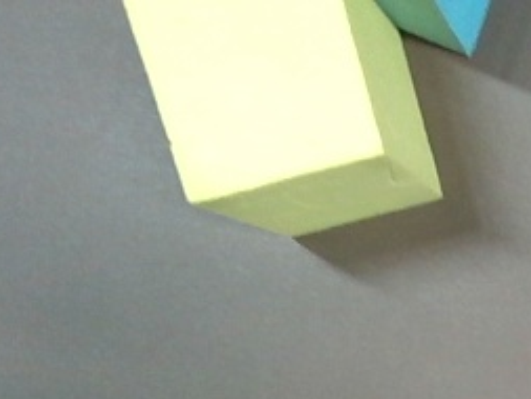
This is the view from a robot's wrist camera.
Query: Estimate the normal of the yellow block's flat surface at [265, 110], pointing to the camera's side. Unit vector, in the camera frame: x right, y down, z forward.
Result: x=-0.43, y=-0.18, z=-0.88
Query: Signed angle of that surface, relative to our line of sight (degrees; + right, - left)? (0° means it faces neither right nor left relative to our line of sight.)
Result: -26
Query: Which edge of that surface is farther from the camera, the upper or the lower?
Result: the upper edge
